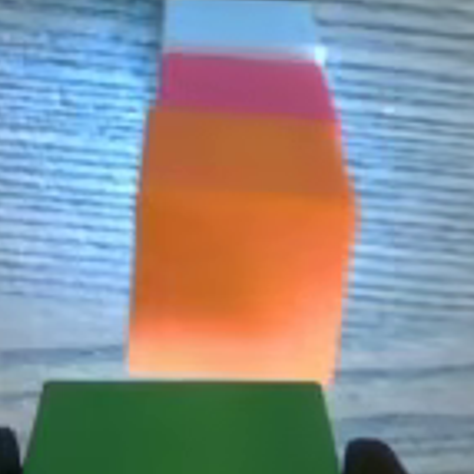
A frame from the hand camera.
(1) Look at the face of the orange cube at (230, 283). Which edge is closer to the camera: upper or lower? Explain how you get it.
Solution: Normal (right, down, forward): [0.03, 0.43, -0.90]
Result: The upper edge.
